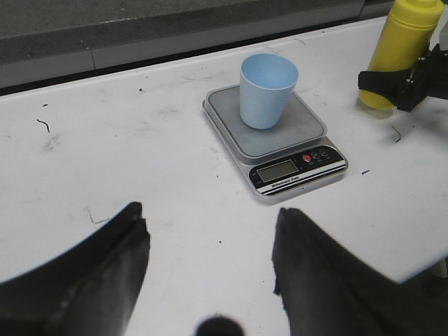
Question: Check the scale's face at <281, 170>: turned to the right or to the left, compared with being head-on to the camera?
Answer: right

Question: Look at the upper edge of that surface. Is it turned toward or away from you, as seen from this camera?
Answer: away

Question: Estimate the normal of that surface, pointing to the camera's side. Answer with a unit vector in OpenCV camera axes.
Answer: (0.14, -0.54, -0.83)

